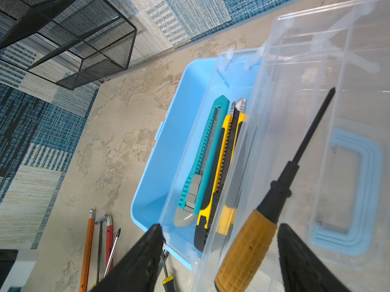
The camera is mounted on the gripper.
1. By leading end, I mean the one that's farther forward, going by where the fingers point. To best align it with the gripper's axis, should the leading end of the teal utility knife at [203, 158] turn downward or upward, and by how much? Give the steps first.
Ends: upper [222, 95]; lower [183, 228]
Axis, lower to upper (right, down, forward): [0.31, -0.93, 0.21]
Fingers: [0.12, -0.48, 0.87]
Result: turn it 46 deg downward
